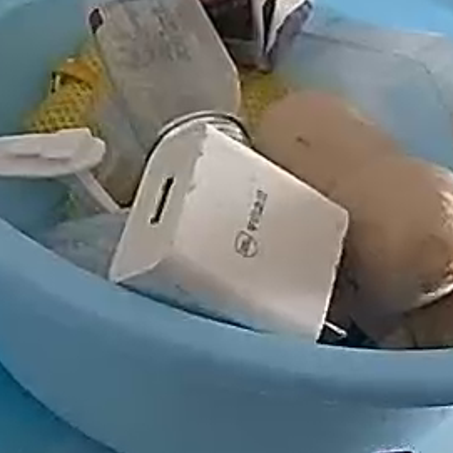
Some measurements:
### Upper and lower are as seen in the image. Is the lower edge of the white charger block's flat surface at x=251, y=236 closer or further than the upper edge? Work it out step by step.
Normal (right, down, forward): x=0.56, y=-0.23, z=-0.79
Result: Closer.

